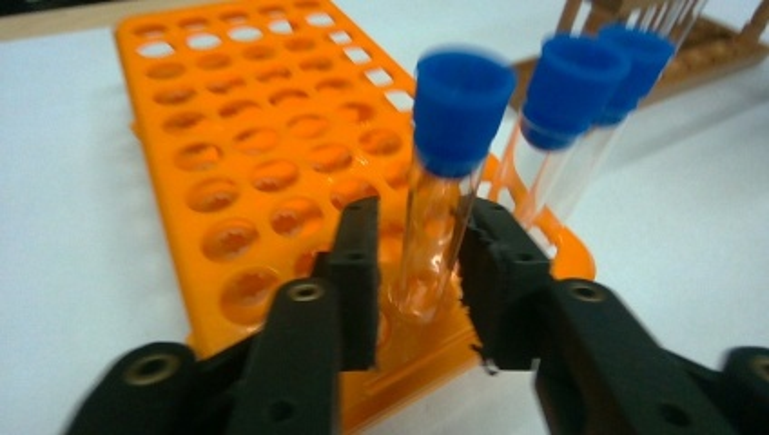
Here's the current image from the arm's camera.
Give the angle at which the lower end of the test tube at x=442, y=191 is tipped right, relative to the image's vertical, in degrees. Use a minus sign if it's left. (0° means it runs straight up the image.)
-11
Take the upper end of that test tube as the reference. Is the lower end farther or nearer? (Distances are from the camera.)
farther
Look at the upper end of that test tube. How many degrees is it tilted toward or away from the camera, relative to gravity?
away by 1 deg
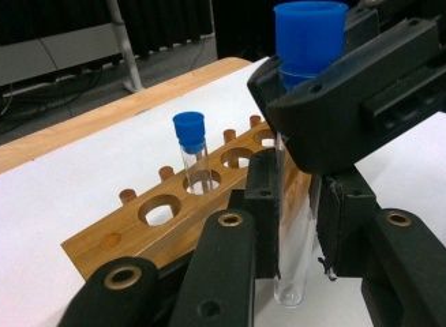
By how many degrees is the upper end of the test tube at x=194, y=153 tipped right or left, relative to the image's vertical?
left by 9 deg
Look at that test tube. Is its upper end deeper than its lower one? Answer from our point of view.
no
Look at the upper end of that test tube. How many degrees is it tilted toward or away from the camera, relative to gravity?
away by 3 deg
